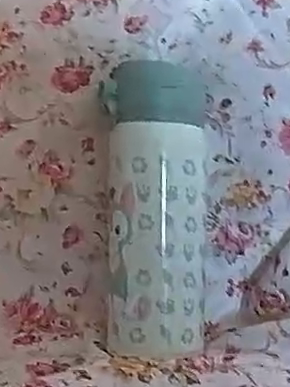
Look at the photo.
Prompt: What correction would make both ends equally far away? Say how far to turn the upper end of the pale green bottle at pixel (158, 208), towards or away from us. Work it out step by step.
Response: Ends: upper (150, 57); lower (159, 360)
Axis, lower to upper (right, down, forward): x=-0.02, y=-1.00, z=0.07
Result: turn it 3° towards us

